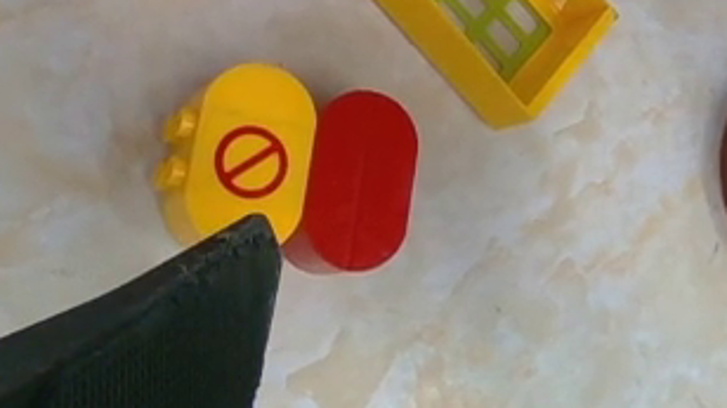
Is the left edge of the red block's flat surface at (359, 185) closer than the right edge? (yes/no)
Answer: Yes
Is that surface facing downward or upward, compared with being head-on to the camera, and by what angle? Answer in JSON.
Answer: {"direction": "up", "degrees": 7}
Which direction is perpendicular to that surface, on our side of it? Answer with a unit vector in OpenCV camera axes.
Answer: (0.35, -0.11, -0.93)
